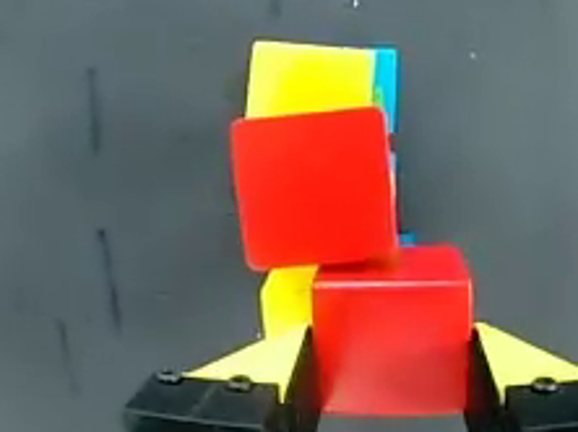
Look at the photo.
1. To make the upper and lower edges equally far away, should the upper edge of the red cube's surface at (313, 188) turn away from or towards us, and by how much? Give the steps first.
Normal (right, down, forward): [-0.13, 0.16, -0.98]
Result: turn it away from us by 7 degrees
